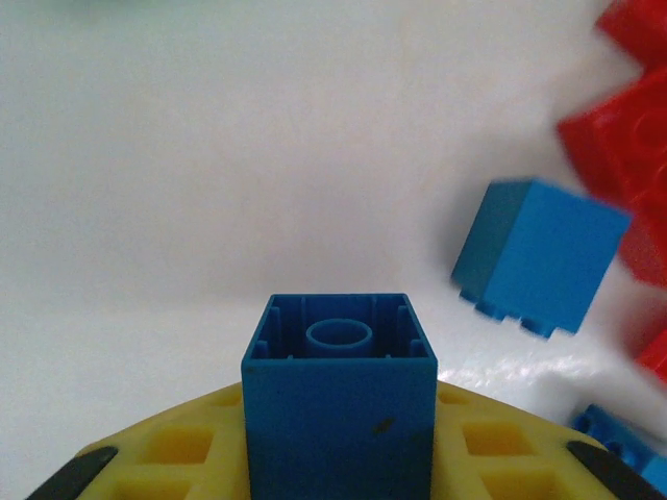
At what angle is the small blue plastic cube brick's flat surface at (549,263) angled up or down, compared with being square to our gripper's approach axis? up by 17°
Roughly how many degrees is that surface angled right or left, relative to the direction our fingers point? right by 1°
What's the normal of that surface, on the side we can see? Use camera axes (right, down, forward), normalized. [0.00, 0.14, -0.99]
